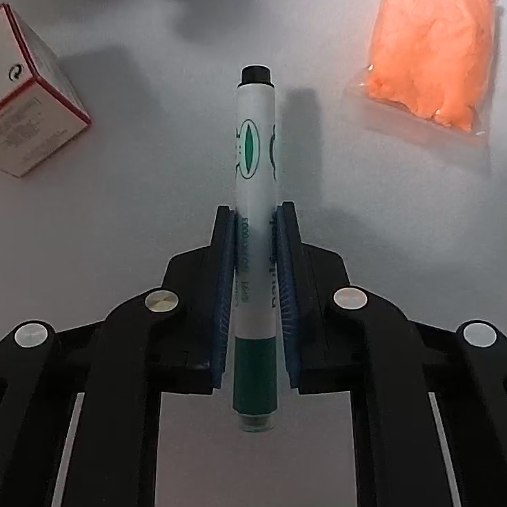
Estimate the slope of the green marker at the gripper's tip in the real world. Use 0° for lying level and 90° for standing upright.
5 degrees

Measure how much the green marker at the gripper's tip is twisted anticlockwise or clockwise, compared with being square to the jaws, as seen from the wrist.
anticlockwise by 1 degree

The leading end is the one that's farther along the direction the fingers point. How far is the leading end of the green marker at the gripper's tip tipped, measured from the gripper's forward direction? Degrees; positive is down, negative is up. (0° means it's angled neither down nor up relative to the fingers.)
-59

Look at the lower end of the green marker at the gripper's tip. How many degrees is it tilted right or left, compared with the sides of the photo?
0 degrees

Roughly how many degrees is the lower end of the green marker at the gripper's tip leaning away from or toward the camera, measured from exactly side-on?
away by 2 degrees

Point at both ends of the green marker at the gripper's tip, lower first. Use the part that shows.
<256, 430> and <254, 65>

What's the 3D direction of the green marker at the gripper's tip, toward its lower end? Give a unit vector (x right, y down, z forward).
x=0.01, y=1.00, z=0.04

